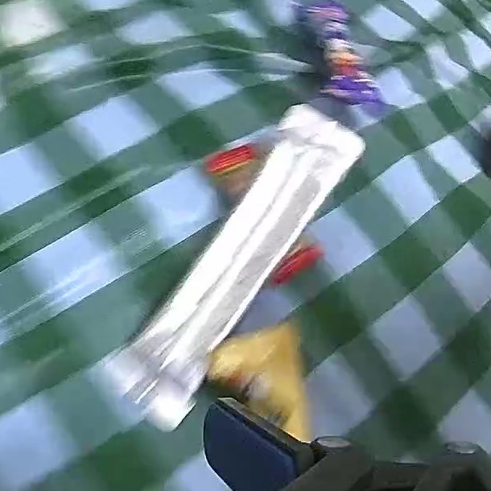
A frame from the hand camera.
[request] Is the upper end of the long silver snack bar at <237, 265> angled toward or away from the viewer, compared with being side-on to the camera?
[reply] away from the viewer
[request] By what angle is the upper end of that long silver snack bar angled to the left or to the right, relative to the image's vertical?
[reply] to the right by 35°
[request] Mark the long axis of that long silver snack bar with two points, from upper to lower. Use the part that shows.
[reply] <334, 118> and <131, 407>
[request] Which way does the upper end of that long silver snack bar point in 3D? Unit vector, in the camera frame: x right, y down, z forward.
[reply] [0.55, -0.76, 0.35]
